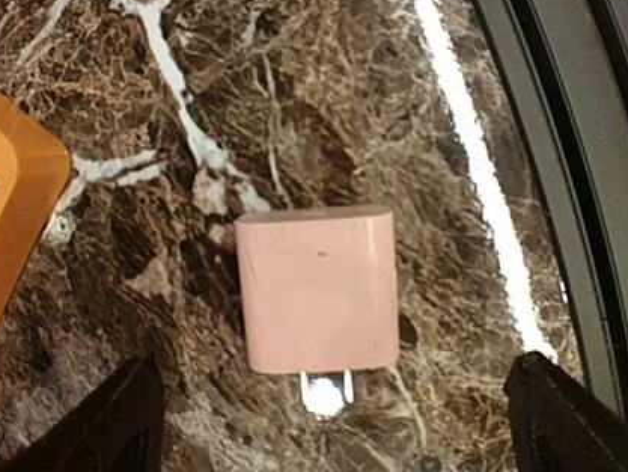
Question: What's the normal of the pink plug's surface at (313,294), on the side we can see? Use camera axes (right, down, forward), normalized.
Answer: [-0.01, 0.17, -0.99]

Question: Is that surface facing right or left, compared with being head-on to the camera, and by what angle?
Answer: 1 degree left.

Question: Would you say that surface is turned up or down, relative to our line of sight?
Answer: Down.

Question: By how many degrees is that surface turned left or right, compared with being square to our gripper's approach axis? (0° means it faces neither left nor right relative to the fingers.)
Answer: 2 degrees right.

